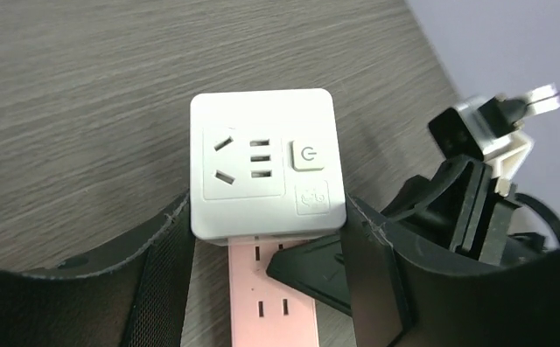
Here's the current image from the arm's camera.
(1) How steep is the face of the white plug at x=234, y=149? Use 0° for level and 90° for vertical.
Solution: 27 degrees
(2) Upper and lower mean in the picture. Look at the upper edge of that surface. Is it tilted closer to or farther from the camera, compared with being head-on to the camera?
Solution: farther from the camera
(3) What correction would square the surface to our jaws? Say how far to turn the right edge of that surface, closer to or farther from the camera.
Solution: turn it 2 degrees closer to the camera
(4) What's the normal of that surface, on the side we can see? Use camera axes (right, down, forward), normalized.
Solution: (0.05, -0.23, -0.97)
